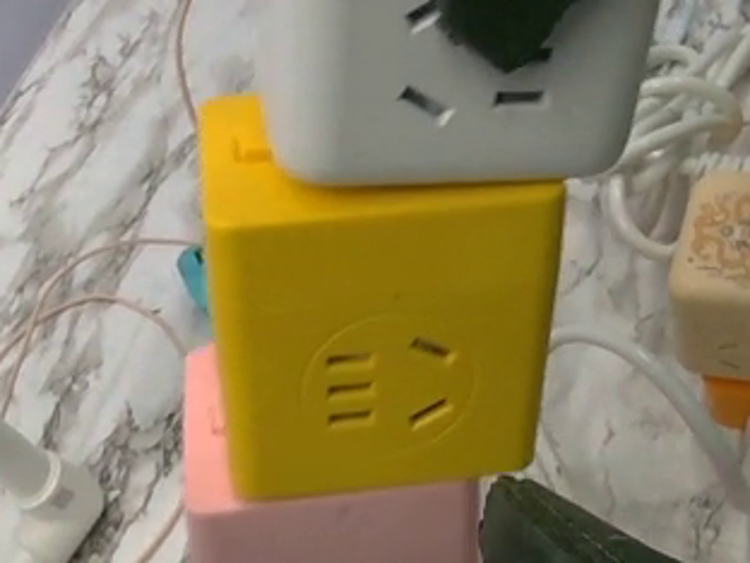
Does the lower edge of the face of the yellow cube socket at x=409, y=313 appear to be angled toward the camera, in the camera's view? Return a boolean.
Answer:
false
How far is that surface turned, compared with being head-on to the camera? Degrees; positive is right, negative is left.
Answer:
13
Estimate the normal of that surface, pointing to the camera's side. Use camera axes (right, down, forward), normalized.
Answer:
x=0.16, y=0.50, z=-0.85
